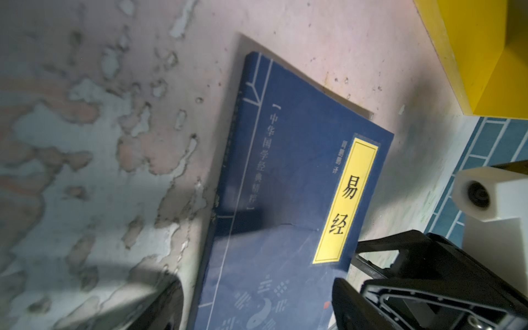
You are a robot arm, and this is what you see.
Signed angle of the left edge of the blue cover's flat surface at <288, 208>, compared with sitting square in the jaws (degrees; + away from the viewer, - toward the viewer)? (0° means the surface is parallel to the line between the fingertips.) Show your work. Normal (right, down, forward): (0.50, 0.23, -0.84)
Line between the fingertips: (1.00, 0.00, 0.05)
Result: -27
